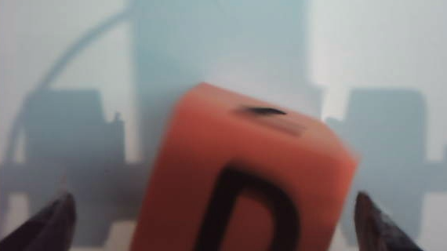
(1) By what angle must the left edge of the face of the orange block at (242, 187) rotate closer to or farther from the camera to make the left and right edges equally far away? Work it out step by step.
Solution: Normal (right, down, forward): x=-0.06, y=0.23, z=-0.97
Result: turn it 1 deg closer to the camera
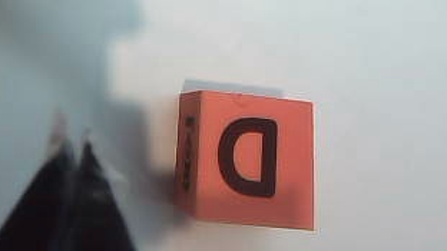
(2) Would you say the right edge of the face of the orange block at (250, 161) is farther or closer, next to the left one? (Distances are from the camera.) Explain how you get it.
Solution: Normal (right, down, forward): x=0.24, y=0.00, z=-0.97
Result: farther
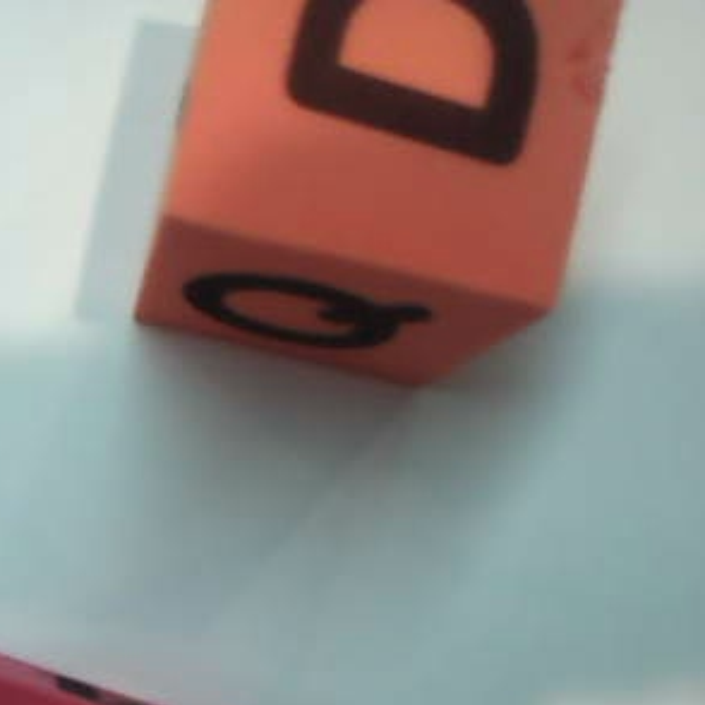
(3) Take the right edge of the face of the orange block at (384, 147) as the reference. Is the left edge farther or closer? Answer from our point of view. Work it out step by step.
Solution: Normal (right, down, forward): x=0.27, y=-0.20, z=-0.94
Result: closer
